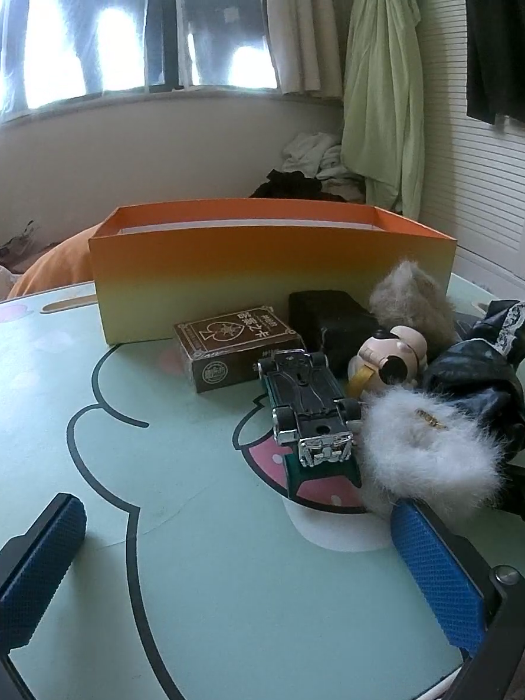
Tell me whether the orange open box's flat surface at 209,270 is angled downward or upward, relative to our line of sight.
Downward
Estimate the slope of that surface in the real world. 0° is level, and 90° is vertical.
88 deg
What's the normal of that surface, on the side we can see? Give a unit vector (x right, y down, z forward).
(0.14, 0.53, -0.84)
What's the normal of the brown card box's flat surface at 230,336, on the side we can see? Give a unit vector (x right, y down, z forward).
(0.01, -0.84, -0.55)
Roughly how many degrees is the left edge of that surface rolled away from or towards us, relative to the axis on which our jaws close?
3 deg away from us
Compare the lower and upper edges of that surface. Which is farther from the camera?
The upper edge
